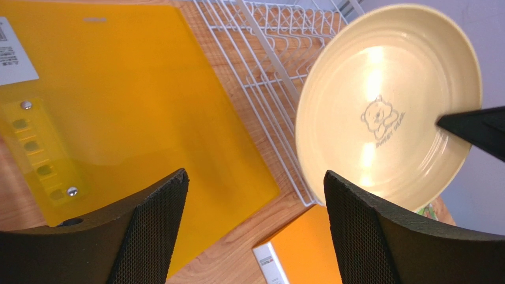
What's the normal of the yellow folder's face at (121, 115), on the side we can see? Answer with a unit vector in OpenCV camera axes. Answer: [0.57, -0.37, -0.73]
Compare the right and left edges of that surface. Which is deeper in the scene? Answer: The right edge.
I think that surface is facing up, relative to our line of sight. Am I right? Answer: Yes.
